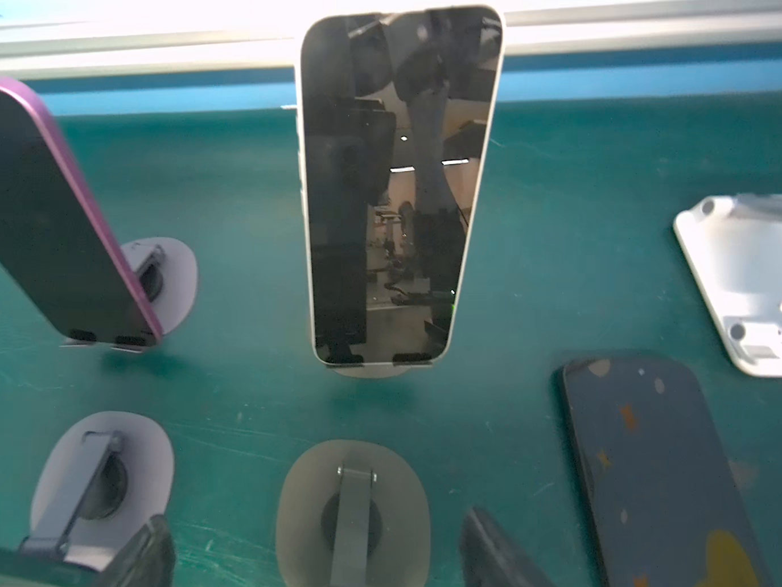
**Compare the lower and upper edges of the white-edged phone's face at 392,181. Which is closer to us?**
upper

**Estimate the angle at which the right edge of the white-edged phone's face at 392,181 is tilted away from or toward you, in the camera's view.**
7° away

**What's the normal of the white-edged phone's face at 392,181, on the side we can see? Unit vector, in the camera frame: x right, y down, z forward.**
[0.11, 0.53, -0.84]

